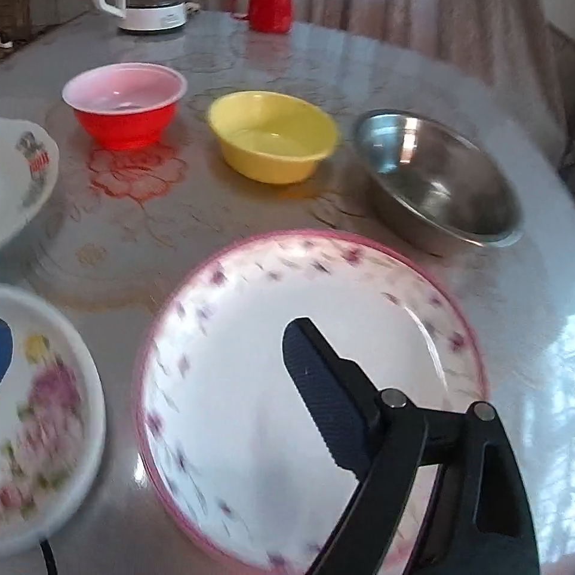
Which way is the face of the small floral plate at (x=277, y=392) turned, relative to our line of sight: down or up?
up
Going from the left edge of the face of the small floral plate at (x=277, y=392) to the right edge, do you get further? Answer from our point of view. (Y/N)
Y
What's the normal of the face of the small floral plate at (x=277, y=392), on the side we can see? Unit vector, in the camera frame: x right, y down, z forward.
(0.23, -0.52, -0.82)
